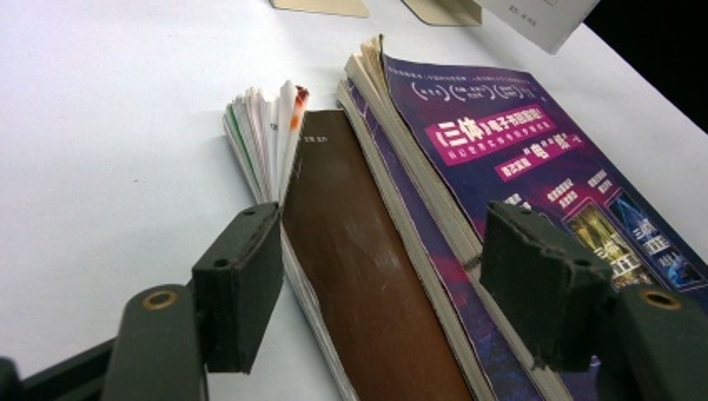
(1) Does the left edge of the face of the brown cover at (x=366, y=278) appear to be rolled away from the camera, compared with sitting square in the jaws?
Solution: No.
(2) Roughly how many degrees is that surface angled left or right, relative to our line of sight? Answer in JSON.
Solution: {"direction": "right", "degrees": 27}
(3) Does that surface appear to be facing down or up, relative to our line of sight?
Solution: Up.
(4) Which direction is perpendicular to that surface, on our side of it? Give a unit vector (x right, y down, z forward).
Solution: x=0.40, y=-0.54, z=-0.74
